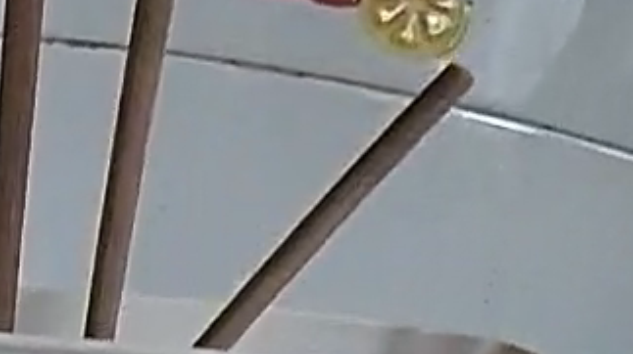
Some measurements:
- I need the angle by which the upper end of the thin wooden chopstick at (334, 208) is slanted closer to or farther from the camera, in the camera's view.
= Closer by 8°
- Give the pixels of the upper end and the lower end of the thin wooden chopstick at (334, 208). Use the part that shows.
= (465, 69) and (206, 353)
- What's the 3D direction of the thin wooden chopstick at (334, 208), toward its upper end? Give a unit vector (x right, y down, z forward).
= (0.65, -0.75, -0.12)
